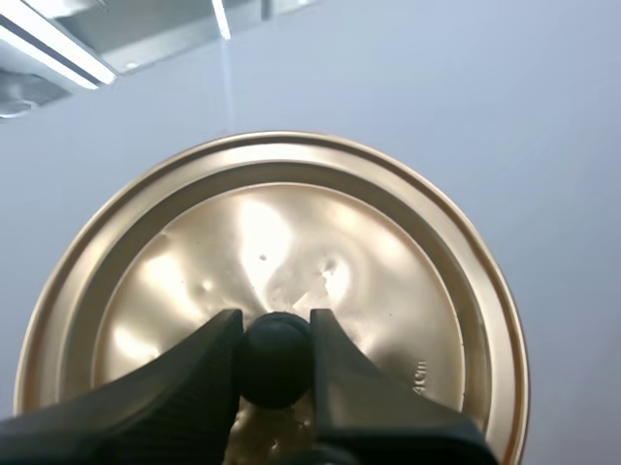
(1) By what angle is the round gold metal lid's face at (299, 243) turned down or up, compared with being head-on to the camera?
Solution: 8° up.
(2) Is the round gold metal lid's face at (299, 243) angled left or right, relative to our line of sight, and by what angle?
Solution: 3° left.
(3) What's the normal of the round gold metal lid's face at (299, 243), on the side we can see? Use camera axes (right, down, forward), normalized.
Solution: x=-0.02, y=-0.17, z=-0.98
